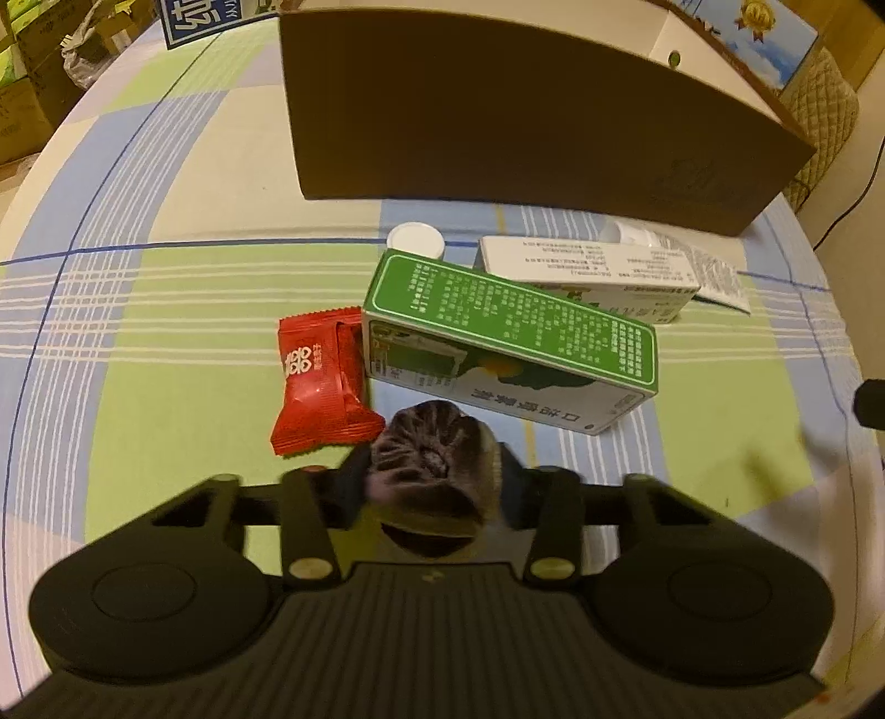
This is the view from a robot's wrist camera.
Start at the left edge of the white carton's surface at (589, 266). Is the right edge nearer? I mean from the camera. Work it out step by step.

Normal (right, down, forward): (0.14, -0.38, -0.91)
Result: Nope.

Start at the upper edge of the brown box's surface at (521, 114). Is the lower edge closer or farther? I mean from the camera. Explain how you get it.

Normal (right, down, forward): (0.07, 0.93, -0.36)
Result: Farther.

